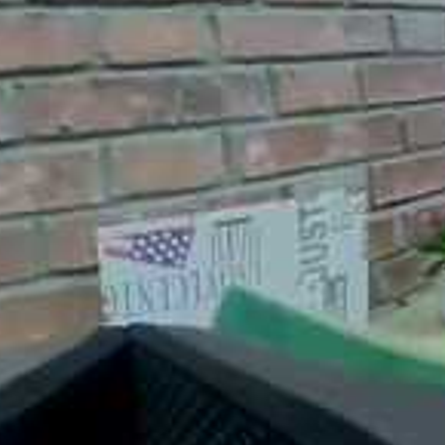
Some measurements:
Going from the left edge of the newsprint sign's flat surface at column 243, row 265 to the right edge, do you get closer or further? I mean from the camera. further
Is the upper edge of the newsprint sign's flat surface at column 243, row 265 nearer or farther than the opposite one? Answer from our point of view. nearer
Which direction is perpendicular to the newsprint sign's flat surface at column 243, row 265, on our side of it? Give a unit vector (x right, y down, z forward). [0.41, 0.19, -0.89]
